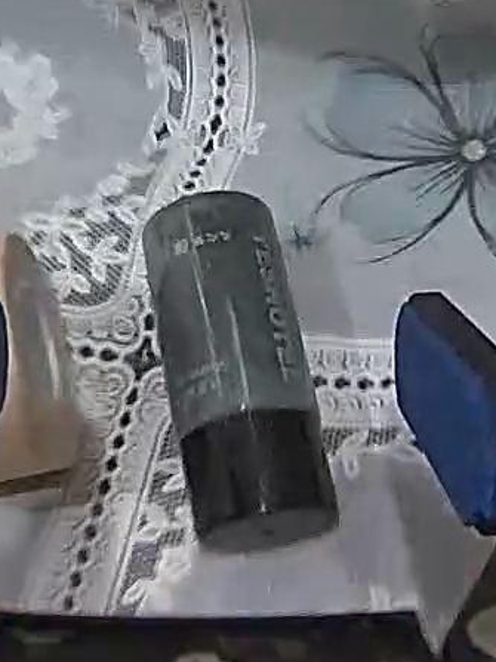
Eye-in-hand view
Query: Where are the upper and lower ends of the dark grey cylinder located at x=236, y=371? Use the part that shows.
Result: x=200, y=192 and x=272, y=548
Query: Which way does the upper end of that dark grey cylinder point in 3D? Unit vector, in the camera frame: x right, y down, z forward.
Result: (-0.19, -0.90, 0.40)
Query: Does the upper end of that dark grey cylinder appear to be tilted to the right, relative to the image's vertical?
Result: nope
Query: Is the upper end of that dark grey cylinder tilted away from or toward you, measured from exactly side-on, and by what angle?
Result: 22 degrees away
